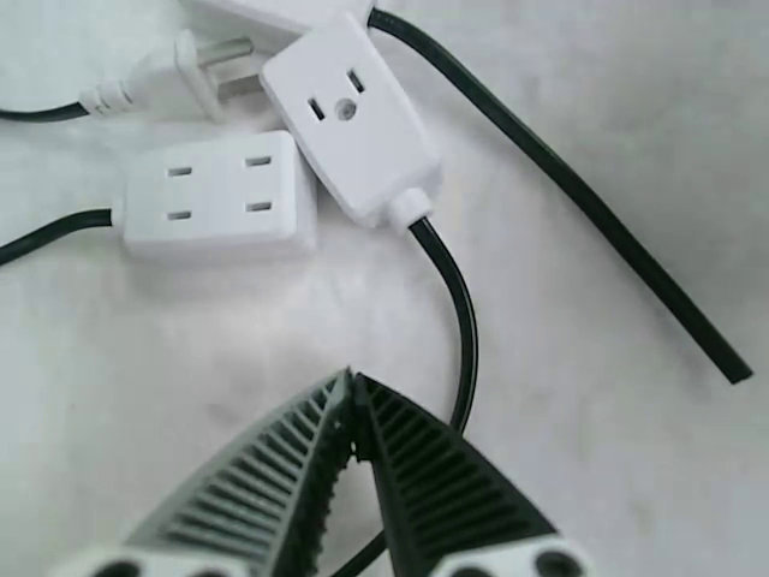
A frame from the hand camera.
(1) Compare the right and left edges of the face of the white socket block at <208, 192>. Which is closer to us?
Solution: the right edge
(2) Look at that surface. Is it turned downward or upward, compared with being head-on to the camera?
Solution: upward
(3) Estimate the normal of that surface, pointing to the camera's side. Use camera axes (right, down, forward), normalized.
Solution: [-0.22, -0.20, -0.96]
